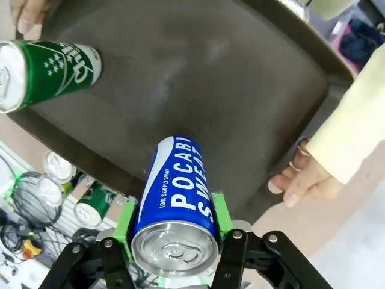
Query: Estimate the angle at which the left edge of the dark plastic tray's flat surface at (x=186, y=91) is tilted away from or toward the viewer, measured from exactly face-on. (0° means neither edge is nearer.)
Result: 2° away
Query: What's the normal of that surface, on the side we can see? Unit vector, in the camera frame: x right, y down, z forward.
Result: x=0.00, y=0.37, z=-0.93
